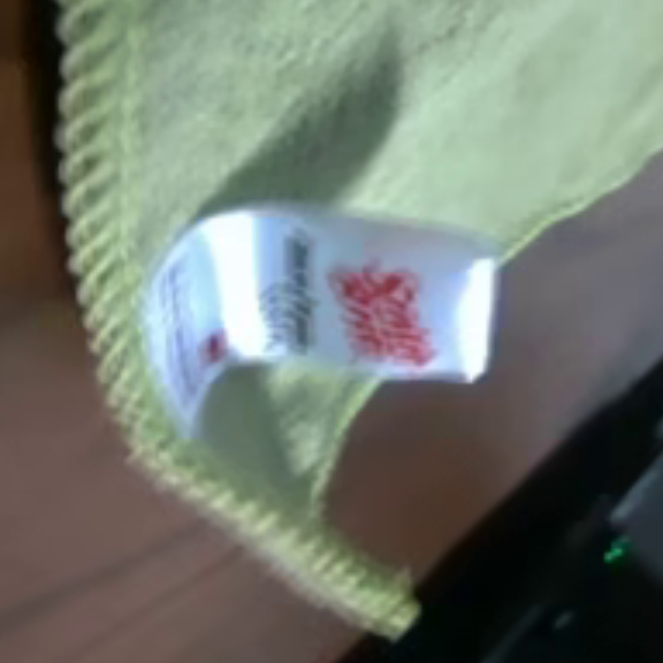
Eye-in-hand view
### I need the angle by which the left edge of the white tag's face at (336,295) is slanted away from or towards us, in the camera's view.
9° away from us

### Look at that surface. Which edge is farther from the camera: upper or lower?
the lower edge

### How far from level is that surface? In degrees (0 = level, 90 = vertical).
55°

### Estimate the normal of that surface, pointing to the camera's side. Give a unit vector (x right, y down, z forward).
(-0.12, 0.70, -0.70)

